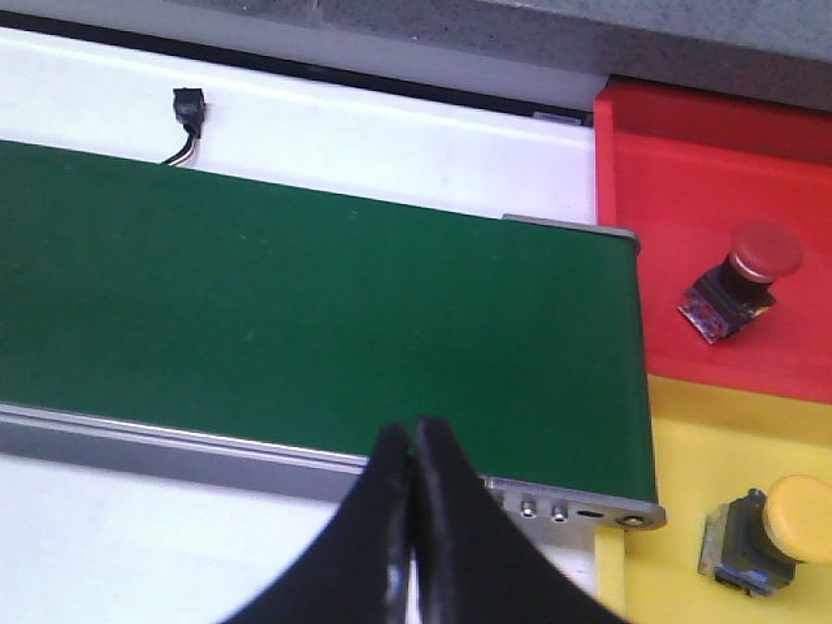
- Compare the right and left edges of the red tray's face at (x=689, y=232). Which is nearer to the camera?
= The left edge
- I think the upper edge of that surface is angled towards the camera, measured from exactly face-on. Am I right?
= No
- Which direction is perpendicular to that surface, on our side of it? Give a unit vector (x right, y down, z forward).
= (0.10, -0.54, -0.84)
